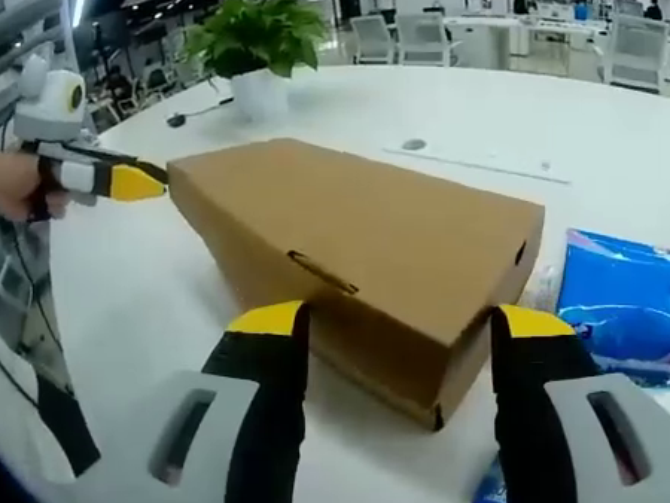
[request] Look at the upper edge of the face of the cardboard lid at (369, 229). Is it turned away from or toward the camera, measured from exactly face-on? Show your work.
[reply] Normal (right, down, forward): (-0.07, -0.83, -0.56)
Result: Away.
